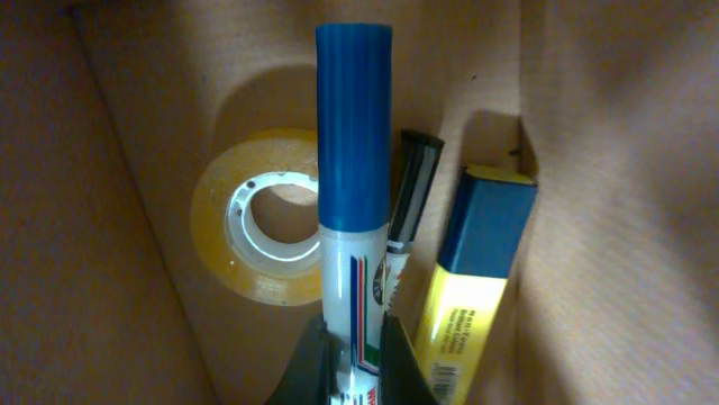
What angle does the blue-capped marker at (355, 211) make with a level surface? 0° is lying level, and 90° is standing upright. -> 7 deg
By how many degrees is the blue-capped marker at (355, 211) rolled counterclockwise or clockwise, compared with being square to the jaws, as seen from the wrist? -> 0 deg
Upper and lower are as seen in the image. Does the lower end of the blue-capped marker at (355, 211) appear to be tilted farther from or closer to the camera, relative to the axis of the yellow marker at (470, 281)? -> closer to the camera
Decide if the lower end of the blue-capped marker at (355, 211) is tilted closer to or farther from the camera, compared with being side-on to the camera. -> farther from the camera
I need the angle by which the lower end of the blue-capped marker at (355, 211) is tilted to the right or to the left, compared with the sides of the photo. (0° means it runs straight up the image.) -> 0 deg
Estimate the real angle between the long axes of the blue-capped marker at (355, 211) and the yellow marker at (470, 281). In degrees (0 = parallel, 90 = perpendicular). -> 12 deg
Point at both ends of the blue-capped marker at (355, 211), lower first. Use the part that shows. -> (354, 403) and (357, 24)
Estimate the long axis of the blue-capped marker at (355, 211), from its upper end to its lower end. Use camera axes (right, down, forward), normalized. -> x=-0.01, y=0.98, z=0.22
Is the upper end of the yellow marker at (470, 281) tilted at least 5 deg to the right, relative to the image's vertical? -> yes
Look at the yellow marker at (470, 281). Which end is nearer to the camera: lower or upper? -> the upper end
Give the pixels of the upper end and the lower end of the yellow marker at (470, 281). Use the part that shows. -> (502, 169) and (435, 401)
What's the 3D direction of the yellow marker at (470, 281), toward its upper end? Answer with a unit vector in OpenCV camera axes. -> x=0.12, y=-0.92, z=-0.38
